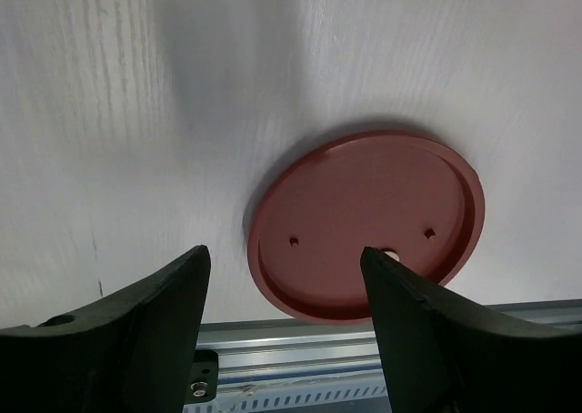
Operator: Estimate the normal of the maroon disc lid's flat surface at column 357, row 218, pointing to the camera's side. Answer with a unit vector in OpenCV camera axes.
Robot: x=0.16, y=0.59, z=-0.79
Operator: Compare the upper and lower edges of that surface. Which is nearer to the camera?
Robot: The upper edge.
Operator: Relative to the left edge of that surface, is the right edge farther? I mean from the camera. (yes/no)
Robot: Yes.
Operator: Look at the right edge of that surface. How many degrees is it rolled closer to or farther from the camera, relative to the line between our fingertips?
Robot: 10 degrees farther from the camera.
